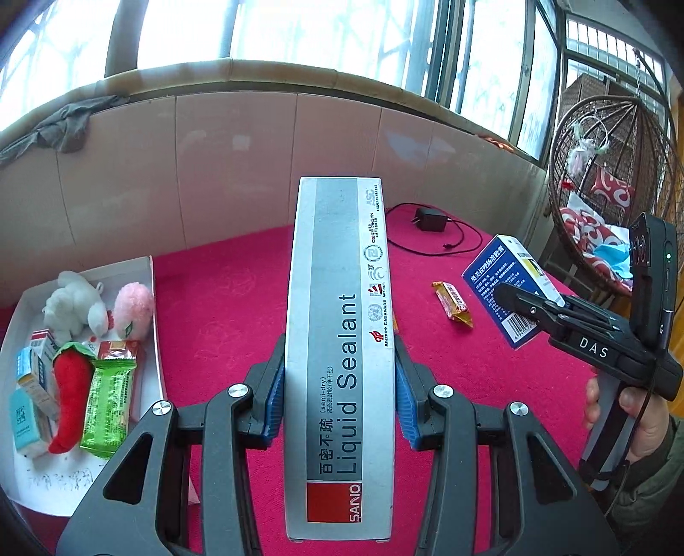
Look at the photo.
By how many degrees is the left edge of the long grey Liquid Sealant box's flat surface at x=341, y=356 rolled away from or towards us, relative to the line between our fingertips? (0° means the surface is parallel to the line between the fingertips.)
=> 3° away from us
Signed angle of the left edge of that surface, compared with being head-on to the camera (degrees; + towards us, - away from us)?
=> -2
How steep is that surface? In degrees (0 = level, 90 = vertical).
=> 31°
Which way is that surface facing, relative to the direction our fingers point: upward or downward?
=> upward
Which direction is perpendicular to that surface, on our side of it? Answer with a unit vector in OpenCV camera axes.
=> x=-0.03, y=-0.39, z=-0.92
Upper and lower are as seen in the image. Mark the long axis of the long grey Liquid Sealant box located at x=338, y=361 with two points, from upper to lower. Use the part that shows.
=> x=339, y=177 and x=338, y=541
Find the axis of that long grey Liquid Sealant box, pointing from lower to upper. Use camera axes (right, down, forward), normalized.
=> x=0.00, y=-0.92, z=0.39
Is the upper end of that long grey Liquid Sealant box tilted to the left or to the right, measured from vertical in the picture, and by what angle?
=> 0°
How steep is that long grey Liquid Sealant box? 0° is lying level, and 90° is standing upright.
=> 30°
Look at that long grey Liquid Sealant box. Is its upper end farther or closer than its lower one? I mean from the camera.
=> farther
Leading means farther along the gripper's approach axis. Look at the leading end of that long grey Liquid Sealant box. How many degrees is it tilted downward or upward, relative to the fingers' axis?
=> 52° upward
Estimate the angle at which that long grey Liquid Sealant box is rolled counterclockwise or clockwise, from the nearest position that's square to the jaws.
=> 0°
